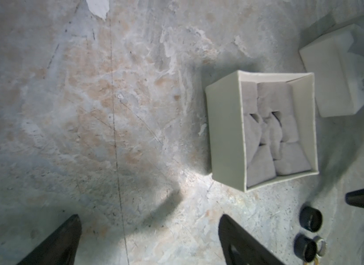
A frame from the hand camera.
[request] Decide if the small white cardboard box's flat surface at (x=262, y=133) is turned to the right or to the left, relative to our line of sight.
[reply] To the right
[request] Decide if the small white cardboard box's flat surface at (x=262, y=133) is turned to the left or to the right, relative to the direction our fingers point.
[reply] To the right
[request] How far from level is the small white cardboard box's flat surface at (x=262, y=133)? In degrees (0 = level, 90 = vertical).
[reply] 11°
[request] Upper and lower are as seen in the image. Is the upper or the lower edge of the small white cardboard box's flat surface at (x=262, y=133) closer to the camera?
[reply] The lower edge
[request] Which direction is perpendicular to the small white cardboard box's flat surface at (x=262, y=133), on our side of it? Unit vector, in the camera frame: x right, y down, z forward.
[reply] (0.51, -0.18, -0.84)
